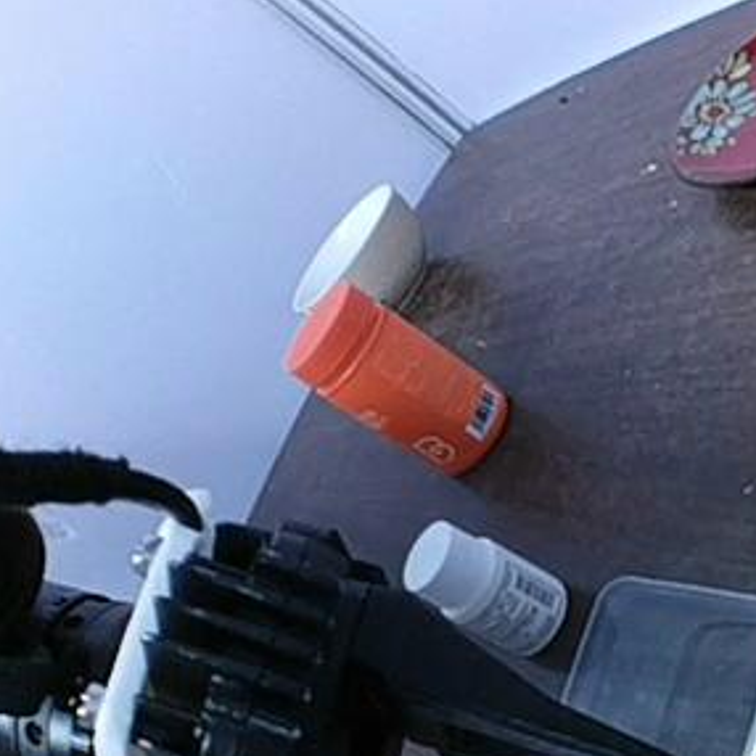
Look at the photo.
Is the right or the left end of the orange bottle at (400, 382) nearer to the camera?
the left end
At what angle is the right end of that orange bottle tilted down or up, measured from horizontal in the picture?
down by 35°
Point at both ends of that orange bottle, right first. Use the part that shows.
(492, 446) and (308, 318)
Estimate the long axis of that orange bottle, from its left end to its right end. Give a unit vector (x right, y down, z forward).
x=0.79, y=0.54, z=0.30
